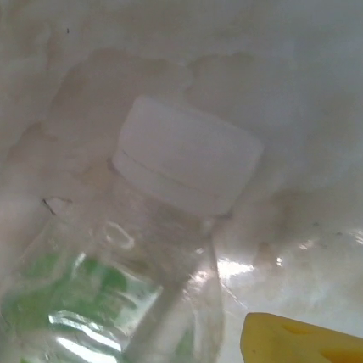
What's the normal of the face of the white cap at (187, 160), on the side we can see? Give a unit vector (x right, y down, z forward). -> (0.00, 0.25, -0.97)
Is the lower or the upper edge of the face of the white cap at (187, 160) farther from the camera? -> lower
